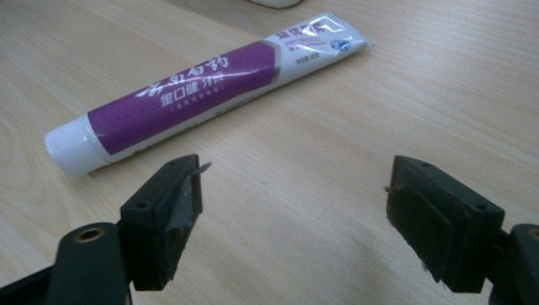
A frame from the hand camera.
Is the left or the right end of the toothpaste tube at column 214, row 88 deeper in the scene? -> the right end
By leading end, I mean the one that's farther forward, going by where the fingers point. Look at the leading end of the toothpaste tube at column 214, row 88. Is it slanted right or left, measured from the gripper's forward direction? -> right
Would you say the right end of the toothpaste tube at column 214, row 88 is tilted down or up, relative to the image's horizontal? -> up
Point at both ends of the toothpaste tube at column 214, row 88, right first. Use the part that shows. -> column 362, row 22 and column 54, row 161
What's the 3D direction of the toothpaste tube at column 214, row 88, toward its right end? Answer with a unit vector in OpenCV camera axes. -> x=0.84, y=-0.47, z=0.27
